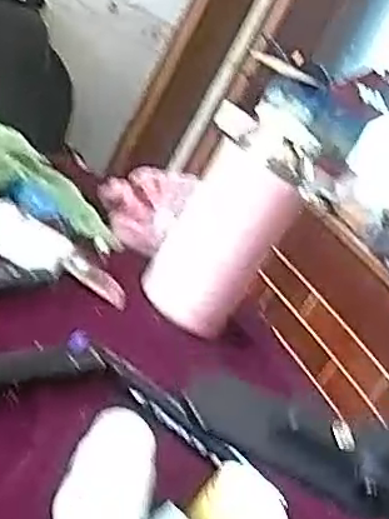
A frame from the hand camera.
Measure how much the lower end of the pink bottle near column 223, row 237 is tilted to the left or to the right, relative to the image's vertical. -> 30 degrees left
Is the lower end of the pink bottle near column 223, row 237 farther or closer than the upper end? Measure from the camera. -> Farther
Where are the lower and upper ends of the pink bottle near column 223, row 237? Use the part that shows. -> column 173, row 321 and column 271, row 152
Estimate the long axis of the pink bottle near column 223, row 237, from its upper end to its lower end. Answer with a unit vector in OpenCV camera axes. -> x=-0.52, y=0.82, z=0.25
